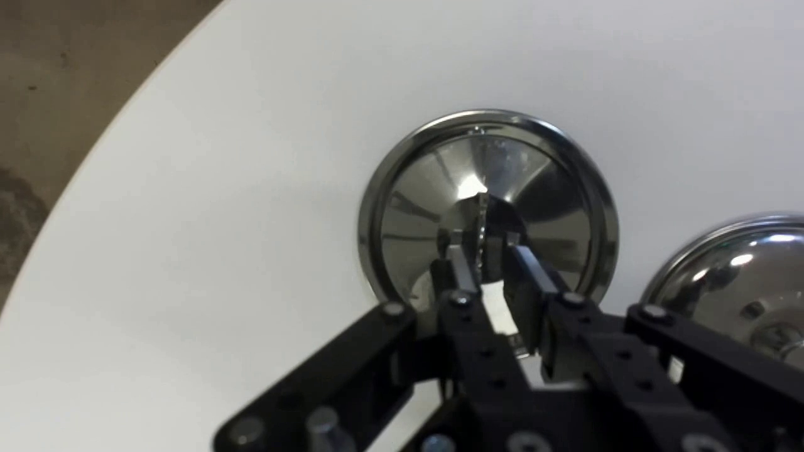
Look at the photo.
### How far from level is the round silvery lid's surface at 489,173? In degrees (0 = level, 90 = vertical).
1°

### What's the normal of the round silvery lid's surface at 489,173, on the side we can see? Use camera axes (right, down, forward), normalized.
(-0.19, 0.17, -0.97)

